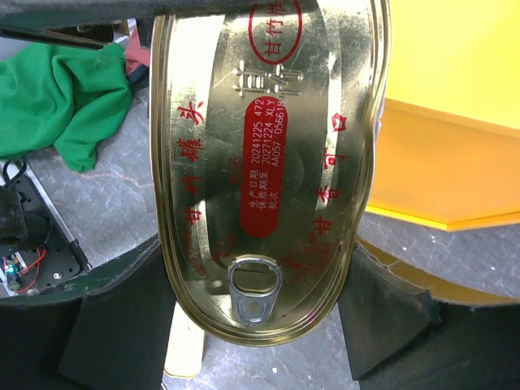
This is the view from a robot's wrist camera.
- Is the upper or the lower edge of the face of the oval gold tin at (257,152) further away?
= The lower edge.
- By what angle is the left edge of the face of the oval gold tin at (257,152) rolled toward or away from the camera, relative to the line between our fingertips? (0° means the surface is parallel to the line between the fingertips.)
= 2° toward the camera.
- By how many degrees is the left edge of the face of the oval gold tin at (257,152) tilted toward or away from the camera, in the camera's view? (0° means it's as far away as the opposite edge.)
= 1° toward the camera.
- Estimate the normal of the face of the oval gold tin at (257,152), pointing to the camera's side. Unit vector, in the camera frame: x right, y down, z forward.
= [0.03, 0.33, -0.94]
